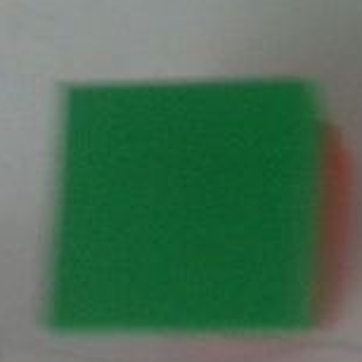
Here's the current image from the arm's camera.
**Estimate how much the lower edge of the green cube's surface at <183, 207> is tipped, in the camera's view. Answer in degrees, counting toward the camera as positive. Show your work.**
Normal (right, down, forward): x=-0.18, y=-0.07, z=-0.98
Result: 3

